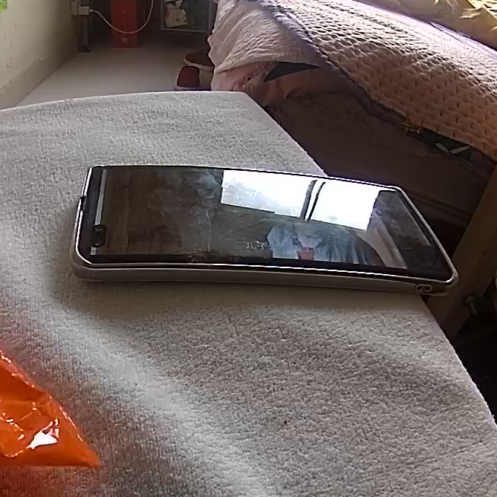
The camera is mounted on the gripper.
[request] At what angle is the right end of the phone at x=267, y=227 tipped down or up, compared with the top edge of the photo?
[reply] Down by 6 degrees
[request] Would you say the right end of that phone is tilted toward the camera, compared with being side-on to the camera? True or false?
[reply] False
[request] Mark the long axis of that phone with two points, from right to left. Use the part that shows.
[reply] x=458, y=257 and x=73, y=217
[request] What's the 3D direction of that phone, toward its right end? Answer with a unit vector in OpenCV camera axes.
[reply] (0.98, 0.07, 0.17)
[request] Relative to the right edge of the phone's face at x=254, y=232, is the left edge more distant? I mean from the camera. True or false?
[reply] False
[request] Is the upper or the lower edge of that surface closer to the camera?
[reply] Lower
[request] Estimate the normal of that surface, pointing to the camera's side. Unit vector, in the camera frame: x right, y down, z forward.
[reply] (0.16, -0.76, -0.63)
